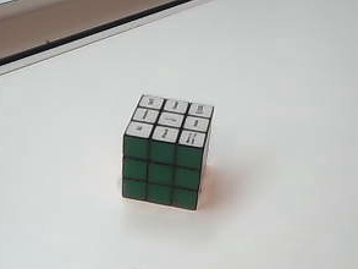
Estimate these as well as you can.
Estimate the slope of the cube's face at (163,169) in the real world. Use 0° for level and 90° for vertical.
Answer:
89°
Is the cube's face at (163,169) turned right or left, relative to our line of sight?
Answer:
left
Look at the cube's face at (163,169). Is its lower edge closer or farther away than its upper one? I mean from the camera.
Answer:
farther away
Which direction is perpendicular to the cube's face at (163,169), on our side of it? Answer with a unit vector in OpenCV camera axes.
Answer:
[-0.17, 0.55, -0.82]
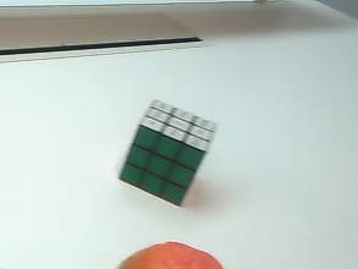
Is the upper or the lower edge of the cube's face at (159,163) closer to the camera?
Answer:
the upper edge
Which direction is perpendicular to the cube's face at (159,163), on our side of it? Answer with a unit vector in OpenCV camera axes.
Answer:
[-0.18, 0.42, -0.89]
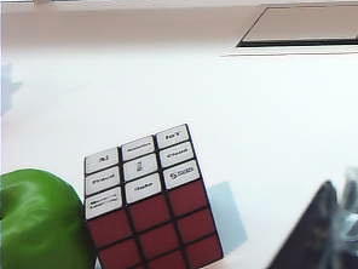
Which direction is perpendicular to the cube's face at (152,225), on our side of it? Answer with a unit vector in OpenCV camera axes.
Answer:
[0.13, 0.53, -0.84]
